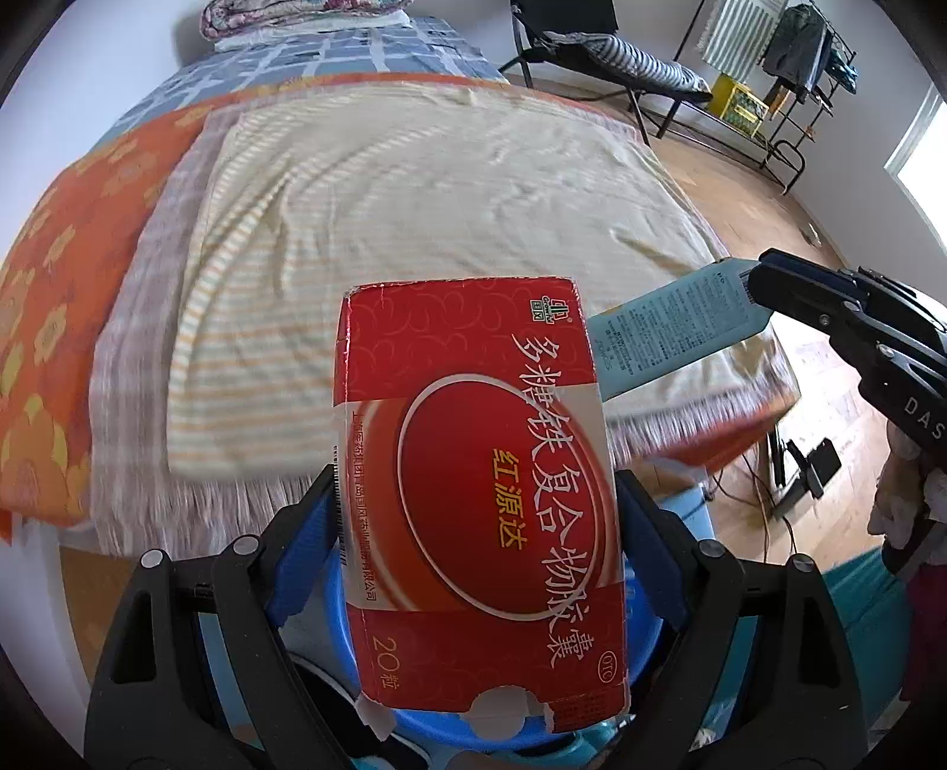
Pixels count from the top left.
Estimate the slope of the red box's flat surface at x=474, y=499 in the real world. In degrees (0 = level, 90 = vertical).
12 degrees
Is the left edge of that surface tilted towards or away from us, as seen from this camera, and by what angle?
3 degrees towards
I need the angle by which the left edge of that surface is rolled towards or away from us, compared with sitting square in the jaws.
2 degrees towards
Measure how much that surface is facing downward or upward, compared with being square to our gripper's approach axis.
36 degrees up
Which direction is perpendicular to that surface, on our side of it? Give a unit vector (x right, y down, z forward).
[0.04, -0.32, -0.95]
